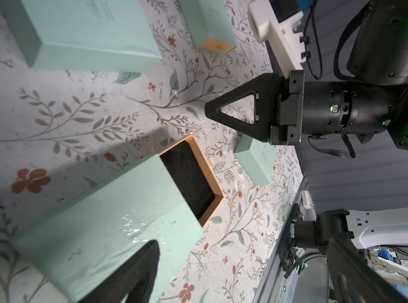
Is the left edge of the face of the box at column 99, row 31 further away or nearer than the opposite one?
Nearer.
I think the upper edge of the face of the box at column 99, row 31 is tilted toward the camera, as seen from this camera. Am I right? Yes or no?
No.
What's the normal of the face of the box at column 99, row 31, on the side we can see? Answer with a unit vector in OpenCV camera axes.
(0.69, -0.22, -0.69)
